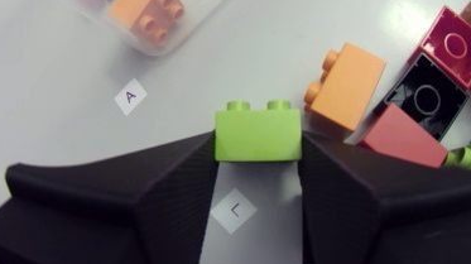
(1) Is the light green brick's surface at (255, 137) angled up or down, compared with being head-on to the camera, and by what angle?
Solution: 3° up
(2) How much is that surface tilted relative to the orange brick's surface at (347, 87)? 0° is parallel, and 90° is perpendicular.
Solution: 10°
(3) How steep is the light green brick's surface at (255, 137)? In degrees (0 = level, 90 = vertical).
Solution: 8°
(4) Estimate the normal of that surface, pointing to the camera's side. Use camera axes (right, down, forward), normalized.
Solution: (-0.10, -0.07, -0.99)
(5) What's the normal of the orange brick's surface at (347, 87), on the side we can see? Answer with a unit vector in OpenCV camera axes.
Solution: (-0.23, -0.17, -0.96)
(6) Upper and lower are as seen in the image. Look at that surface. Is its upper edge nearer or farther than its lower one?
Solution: farther
